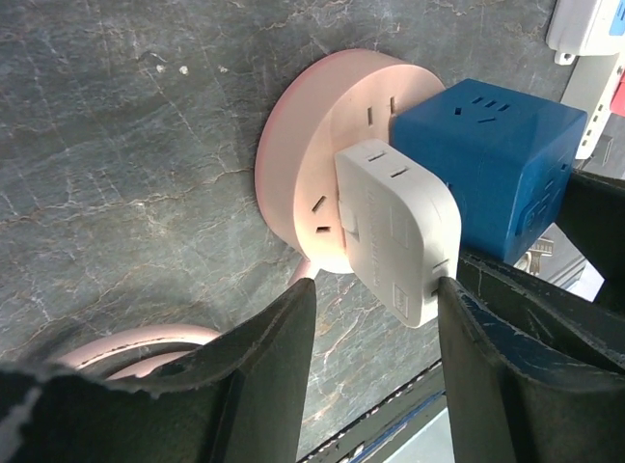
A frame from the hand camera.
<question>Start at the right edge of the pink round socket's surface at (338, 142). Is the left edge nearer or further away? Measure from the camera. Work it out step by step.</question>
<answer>Normal (right, down, forward): x=0.60, y=0.43, z=-0.68
Result: Nearer.</answer>
